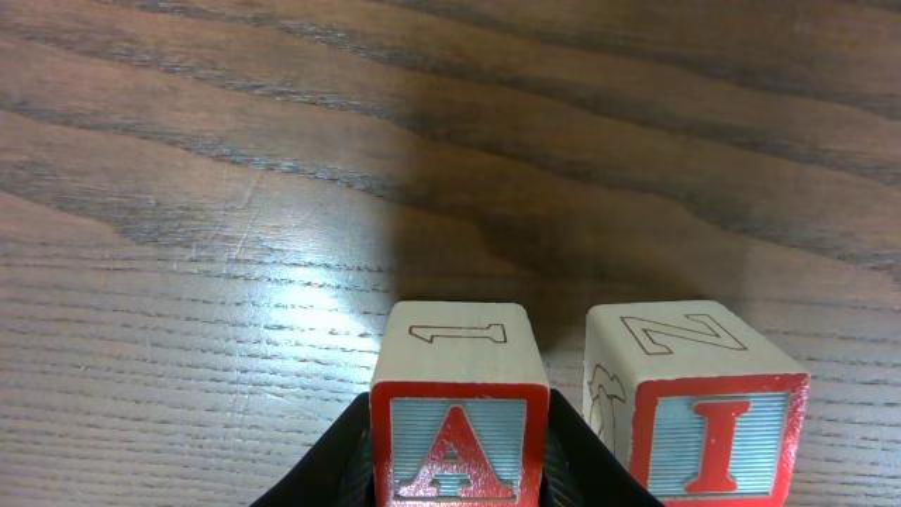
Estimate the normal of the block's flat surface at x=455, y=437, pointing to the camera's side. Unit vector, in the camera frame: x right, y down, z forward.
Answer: (-0.01, 0.23, -0.97)
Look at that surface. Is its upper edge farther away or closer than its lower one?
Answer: Closer.
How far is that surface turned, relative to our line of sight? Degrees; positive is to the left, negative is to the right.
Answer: 0
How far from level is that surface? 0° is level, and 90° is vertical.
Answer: 4°.
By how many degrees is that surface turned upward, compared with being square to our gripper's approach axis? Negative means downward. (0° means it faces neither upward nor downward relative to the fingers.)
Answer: 13
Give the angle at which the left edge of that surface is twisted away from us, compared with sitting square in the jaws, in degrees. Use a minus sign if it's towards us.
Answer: 0
